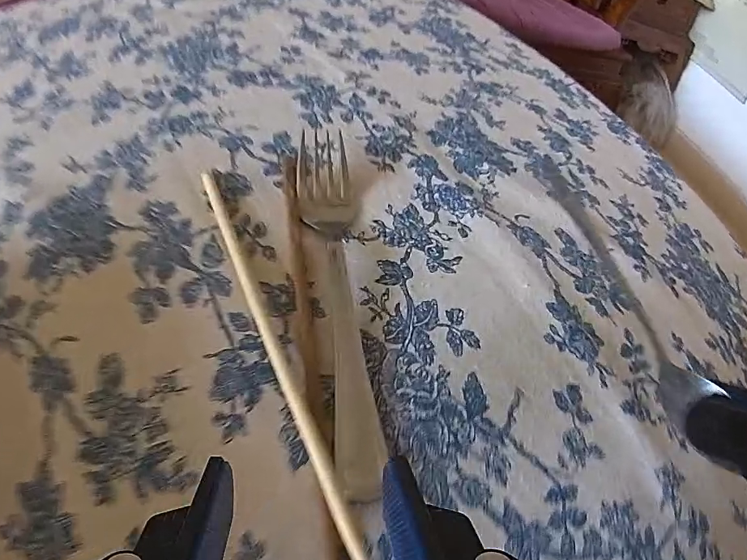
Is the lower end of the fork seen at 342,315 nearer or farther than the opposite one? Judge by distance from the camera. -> Nearer
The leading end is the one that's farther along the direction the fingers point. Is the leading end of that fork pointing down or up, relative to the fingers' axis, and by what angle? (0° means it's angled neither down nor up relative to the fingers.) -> Up by 42 degrees
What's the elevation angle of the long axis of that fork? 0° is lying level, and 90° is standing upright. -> 1 degree
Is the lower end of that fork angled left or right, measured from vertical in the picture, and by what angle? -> Right by 8 degrees
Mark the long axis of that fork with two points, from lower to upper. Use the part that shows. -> 366,502 and 315,129
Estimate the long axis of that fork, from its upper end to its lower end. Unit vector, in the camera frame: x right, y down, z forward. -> [0.15, 0.76, -0.63]
